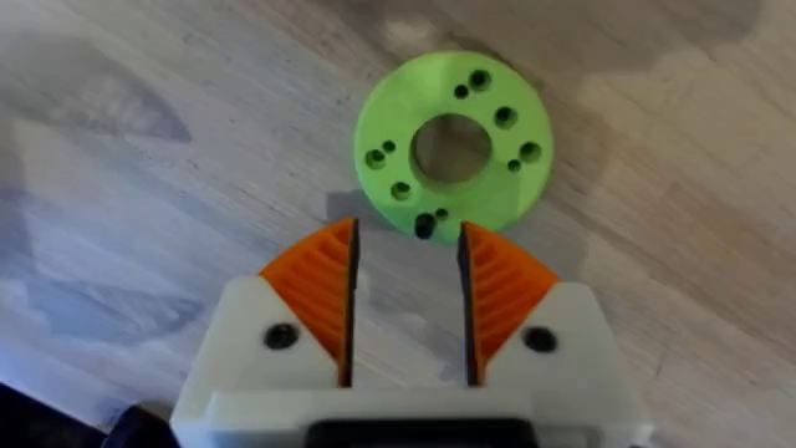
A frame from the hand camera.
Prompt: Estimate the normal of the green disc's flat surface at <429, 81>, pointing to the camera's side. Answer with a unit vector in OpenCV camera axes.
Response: x=-0.10, y=0.40, z=-0.91

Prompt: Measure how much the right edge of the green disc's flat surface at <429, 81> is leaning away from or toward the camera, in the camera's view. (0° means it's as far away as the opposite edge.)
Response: toward by 2°

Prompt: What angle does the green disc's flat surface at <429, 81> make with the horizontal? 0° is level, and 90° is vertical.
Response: 1°

